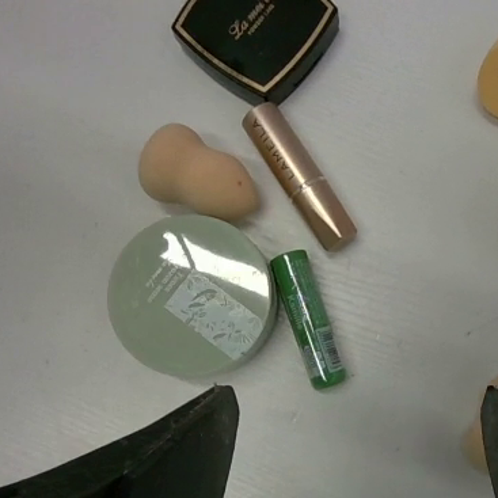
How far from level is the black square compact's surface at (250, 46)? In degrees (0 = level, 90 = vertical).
3 deg.
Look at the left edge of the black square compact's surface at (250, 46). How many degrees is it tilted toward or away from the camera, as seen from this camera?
10 deg away from the camera.
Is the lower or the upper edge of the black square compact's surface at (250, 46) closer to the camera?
The lower edge.
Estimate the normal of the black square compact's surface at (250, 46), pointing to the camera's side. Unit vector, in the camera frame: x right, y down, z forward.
x=-0.17, y=-0.17, z=-0.97
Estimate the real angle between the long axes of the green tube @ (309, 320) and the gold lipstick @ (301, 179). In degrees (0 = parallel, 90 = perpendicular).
14 deg.
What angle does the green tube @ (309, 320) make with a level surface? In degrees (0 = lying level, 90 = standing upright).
1 deg.
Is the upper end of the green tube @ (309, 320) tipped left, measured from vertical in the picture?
Yes.
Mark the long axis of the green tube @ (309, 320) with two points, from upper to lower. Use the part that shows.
(284, 254) and (333, 385)
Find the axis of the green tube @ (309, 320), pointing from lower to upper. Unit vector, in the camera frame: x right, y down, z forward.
x=-0.32, y=-0.92, z=0.24
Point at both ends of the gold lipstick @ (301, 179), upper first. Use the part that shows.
(253, 108) and (346, 244)
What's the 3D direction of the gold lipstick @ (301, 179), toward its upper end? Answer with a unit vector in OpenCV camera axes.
x=-0.53, y=-0.80, z=0.27
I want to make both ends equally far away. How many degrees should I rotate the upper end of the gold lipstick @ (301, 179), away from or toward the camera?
Turn it 19 deg toward the camera.
